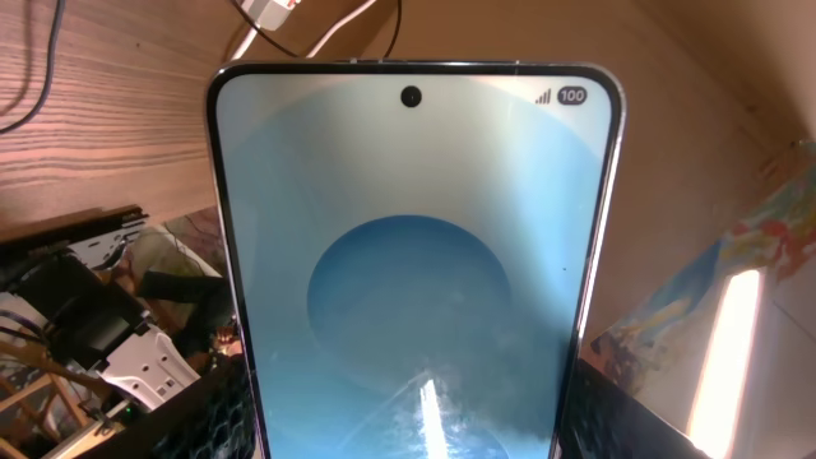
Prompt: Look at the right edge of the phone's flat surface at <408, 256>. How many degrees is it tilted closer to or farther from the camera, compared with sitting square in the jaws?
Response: closer by 2 deg

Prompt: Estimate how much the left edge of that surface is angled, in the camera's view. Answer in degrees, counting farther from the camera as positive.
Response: 2

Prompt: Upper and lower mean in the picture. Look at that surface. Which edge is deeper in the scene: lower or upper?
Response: lower

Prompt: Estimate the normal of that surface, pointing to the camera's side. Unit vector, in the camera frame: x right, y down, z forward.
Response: (-0.03, 0.33, -0.94)

